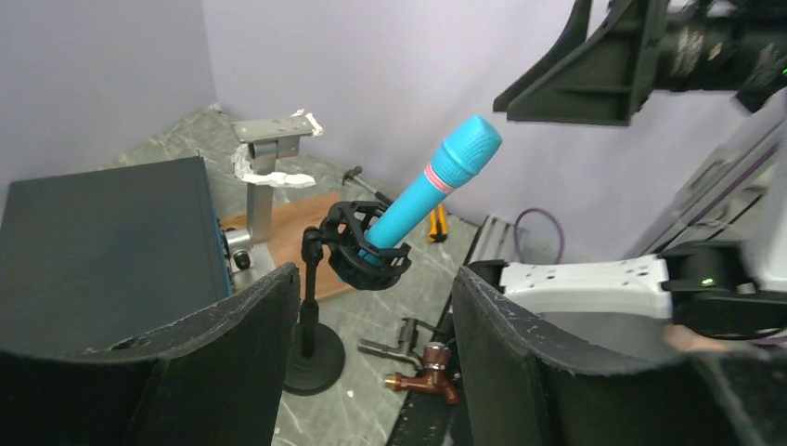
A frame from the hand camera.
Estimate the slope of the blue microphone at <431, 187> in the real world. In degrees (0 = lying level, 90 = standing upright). 60 deg.
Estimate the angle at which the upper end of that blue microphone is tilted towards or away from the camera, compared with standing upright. 16 deg away.
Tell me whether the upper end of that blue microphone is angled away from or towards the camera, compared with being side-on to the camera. Towards.
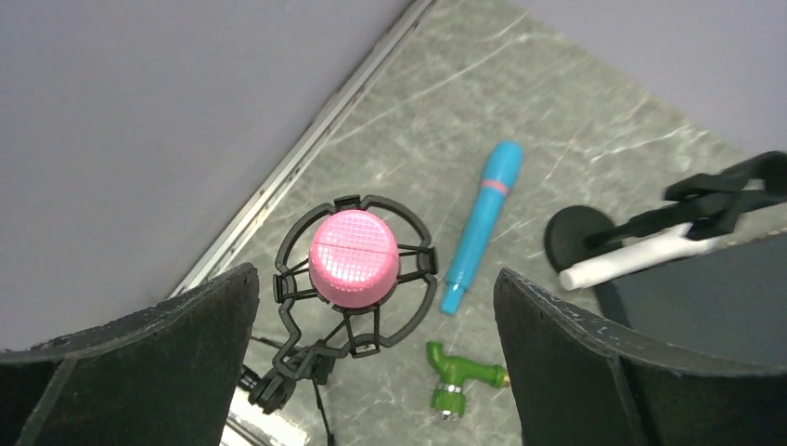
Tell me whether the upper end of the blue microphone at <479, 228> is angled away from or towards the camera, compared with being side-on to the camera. Away.
